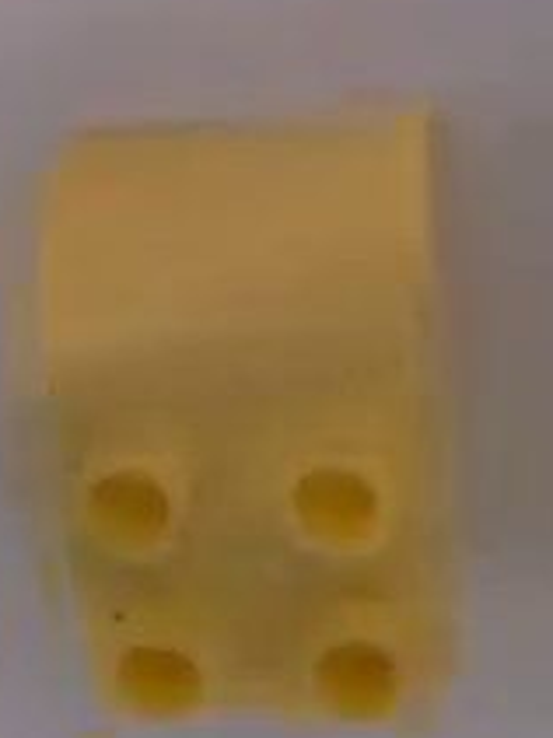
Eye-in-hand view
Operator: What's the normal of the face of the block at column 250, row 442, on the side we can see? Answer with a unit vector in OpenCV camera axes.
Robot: (-0.03, 0.40, -0.92)
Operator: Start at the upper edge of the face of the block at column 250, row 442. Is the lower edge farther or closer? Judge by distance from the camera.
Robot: farther
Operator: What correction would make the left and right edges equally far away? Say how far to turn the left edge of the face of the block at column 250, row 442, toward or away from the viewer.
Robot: turn it 3° toward the viewer
